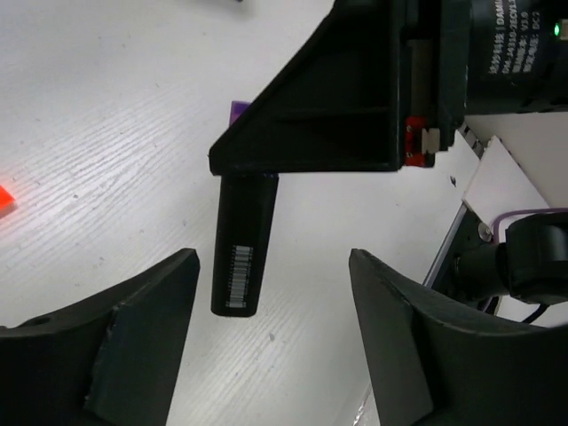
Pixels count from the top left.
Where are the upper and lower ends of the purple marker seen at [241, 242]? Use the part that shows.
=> [250, 170] and [232, 317]
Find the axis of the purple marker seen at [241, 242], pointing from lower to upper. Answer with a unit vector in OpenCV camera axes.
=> [0.15, -0.96, -0.25]
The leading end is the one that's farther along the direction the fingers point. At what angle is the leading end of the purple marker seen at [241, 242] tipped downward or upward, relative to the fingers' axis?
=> 55 deg upward
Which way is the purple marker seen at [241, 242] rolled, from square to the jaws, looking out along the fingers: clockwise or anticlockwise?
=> Clockwise
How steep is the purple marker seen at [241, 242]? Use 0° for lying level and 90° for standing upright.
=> 33 deg
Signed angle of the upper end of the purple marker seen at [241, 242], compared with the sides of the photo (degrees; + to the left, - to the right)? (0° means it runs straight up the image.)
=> -7
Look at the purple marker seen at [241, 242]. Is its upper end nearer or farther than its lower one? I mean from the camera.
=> Nearer
